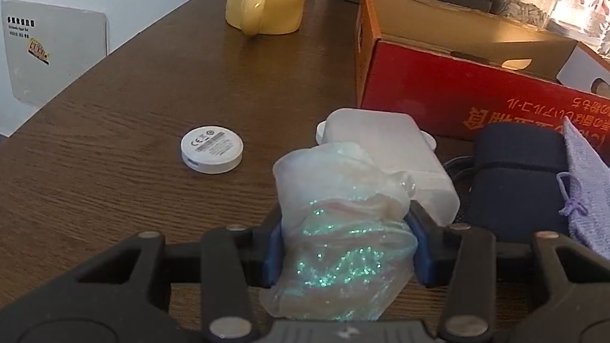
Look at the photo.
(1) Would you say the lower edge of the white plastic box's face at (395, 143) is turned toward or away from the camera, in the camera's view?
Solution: toward
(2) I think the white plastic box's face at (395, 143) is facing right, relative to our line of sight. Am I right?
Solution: yes
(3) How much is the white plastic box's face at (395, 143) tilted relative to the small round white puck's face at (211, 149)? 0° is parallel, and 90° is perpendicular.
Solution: 5°
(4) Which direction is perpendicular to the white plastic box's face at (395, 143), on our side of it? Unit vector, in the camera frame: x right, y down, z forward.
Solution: (0.11, -0.79, -0.60)
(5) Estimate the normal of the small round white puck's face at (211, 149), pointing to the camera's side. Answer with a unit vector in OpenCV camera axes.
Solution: (0.15, -0.73, -0.66)
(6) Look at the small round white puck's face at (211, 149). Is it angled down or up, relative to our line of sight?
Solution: up
